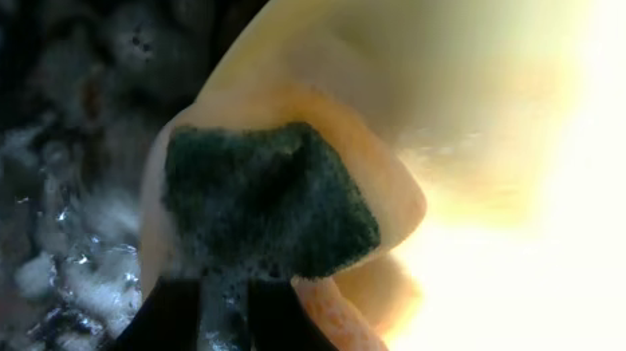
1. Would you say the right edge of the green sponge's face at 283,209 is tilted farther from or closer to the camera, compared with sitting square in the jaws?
farther from the camera
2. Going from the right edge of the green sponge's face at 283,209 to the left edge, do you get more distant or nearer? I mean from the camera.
nearer
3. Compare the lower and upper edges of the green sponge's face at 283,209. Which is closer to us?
the upper edge
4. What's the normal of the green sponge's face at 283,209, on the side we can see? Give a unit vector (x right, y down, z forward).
(0.38, 0.21, -0.90)
